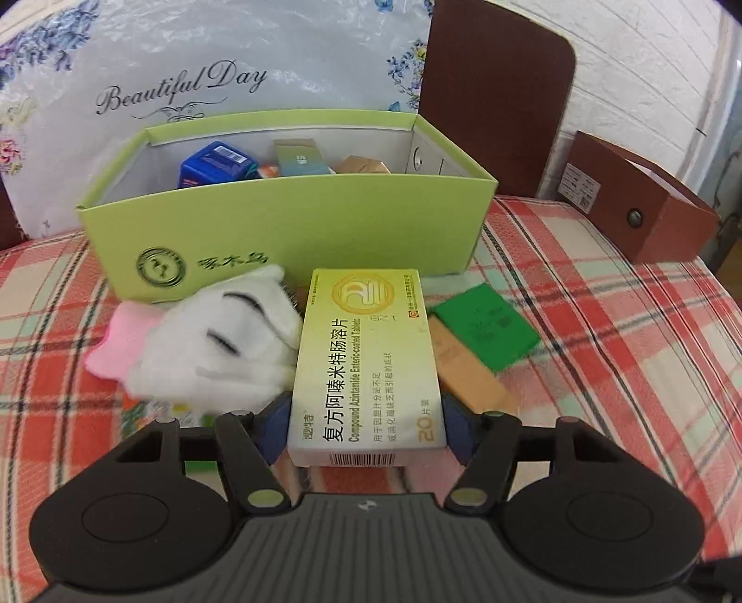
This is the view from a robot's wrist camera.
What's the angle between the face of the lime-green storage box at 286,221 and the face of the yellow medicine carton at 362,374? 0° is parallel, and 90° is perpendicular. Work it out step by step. Normal (right, down, forward): (0.24, 0.74, -0.63)
Other normal: (-0.01, -0.70, -0.71)
Result: 86°
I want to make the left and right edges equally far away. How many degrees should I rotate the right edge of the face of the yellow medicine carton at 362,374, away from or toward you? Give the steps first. Normal (right, down, forward): (-0.01, -0.70, -0.71)
Result: turn it 2° away from me
